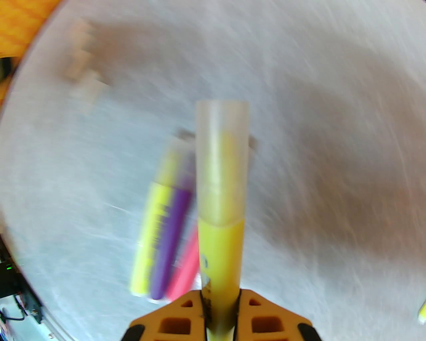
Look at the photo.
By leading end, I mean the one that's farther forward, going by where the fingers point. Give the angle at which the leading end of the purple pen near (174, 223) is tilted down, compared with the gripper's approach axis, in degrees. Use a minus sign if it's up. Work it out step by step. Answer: Ends: upper (196, 145); lower (155, 299)
Axis, lower to upper (right, down, forward): x=0.27, y=-0.96, z=0.09
Fingers: x=0.01, y=-0.41, z=0.91
Result: -60
